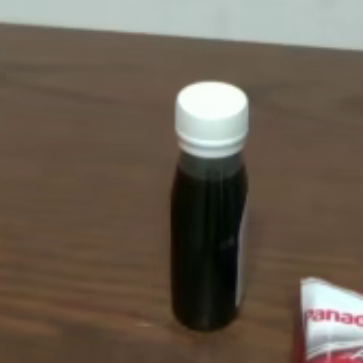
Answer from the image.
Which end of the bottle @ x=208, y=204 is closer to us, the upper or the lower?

upper

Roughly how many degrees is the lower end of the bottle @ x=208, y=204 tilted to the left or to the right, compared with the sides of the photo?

3° left

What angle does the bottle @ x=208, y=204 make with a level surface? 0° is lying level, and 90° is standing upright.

85°

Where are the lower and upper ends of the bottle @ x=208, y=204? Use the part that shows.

x=201, y=329 and x=215, y=82

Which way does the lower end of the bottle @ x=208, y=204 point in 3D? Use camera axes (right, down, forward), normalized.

x=-0.03, y=0.87, z=0.50

